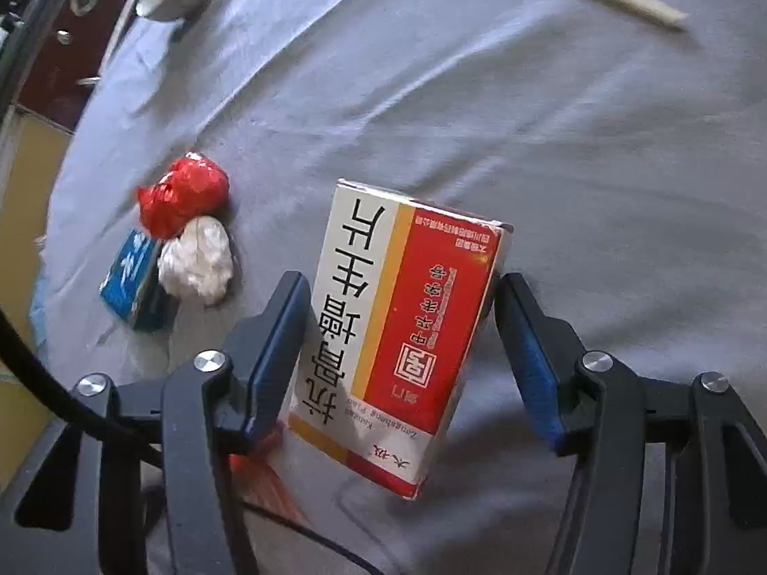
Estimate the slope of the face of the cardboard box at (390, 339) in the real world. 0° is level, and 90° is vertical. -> 12 degrees
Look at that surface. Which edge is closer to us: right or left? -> right
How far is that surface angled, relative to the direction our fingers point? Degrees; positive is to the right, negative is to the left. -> -30
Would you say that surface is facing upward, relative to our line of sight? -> no
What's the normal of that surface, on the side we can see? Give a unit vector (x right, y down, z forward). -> (-0.49, 0.11, -0.86)
